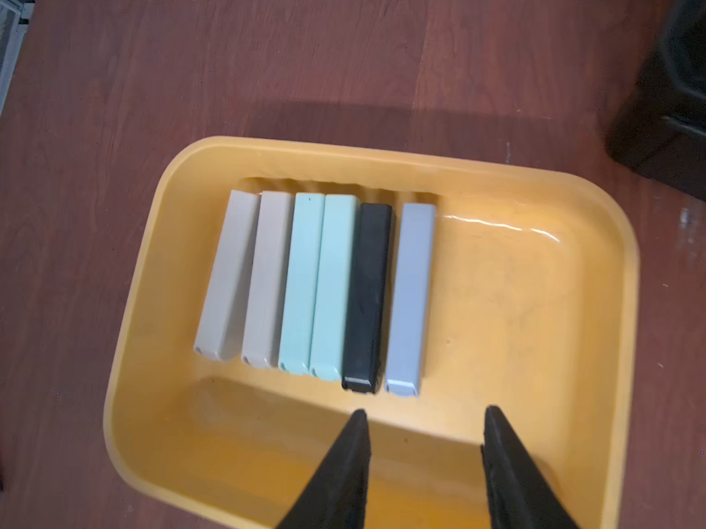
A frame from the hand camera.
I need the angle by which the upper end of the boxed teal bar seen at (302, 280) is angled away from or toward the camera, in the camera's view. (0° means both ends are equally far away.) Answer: 0 degrees
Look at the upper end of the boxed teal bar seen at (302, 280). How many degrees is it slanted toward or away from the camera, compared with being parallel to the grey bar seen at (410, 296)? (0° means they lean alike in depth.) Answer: 1 degree away from the camera
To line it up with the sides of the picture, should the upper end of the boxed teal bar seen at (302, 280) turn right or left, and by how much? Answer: Turn it 6 degrees left
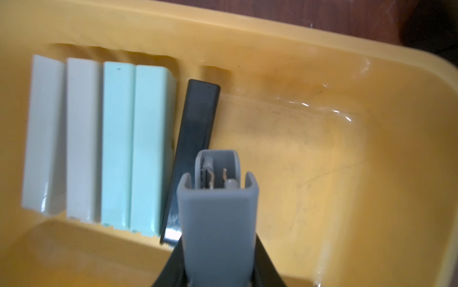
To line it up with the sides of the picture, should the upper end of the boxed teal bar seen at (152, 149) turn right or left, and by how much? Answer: Turn it 4 degrees left
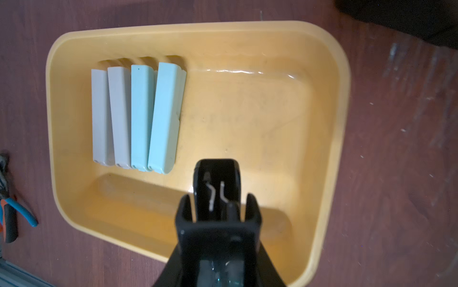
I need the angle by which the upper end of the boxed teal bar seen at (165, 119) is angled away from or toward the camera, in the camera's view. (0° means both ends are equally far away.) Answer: 5 degrees toward the camera
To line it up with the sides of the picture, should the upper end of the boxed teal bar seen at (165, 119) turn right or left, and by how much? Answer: Turn it 6 degrees left
